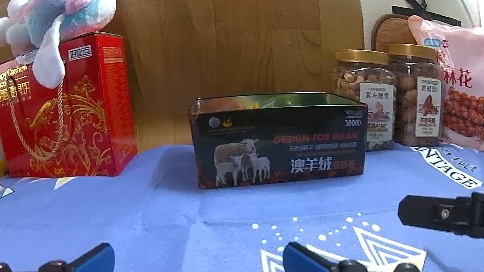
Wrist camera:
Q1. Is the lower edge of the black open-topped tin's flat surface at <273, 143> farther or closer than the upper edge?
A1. farther

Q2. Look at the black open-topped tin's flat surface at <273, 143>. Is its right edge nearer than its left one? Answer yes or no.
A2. no

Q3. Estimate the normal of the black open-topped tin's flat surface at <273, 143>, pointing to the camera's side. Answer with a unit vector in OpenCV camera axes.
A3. [0.12, 0.25, -0.96]

